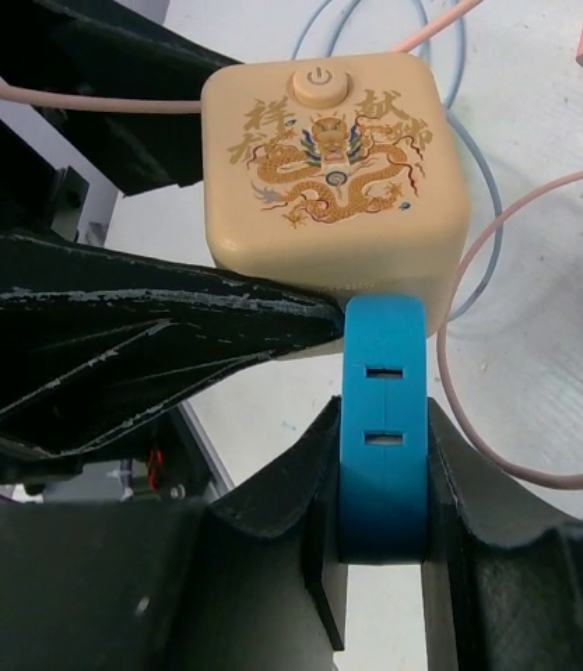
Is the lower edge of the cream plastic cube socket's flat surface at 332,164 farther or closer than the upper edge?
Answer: closer
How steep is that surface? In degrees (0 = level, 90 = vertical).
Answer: 48°
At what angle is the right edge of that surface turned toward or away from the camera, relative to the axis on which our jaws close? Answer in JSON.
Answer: {"direction": "away", "degrees": 1}
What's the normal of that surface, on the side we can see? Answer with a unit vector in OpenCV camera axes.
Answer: x=-0.15, y=-0.36, z=-0.92
